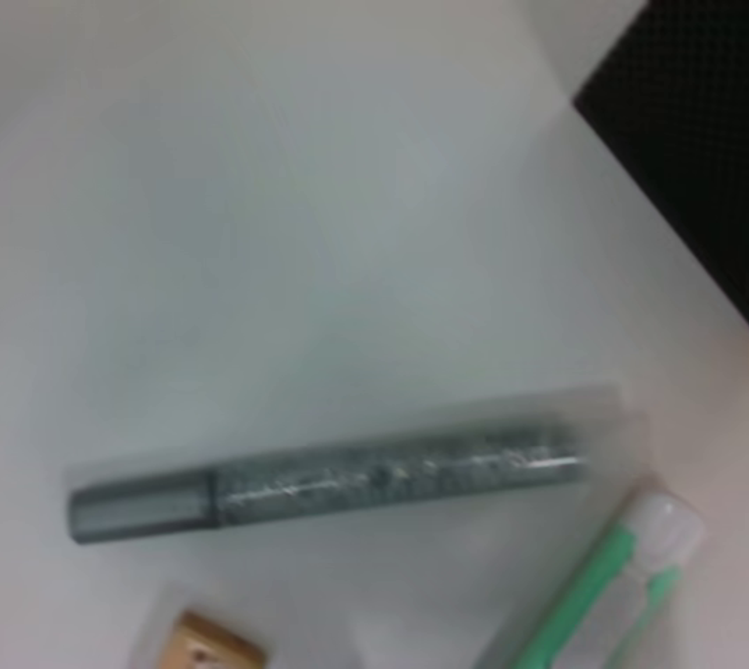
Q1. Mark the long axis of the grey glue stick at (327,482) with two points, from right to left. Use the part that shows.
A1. (584,445) and (68,520)

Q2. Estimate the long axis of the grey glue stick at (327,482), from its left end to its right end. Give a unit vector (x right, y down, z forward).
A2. [0.99, -0.15, 0.04]

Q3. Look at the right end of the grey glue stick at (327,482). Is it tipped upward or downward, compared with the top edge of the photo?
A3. up

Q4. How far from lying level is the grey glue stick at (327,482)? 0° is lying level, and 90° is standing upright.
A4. 1°

